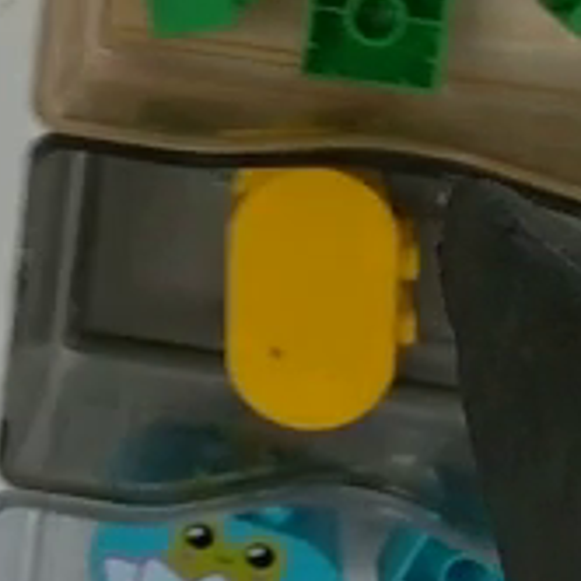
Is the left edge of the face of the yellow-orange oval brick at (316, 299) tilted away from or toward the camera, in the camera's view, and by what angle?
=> 3 degrees toward the camera
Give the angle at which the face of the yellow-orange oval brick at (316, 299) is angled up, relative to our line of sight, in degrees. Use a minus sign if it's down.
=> -22
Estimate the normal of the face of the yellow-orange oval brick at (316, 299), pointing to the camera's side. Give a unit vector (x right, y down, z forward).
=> [0.03, 0.36, -0.93]
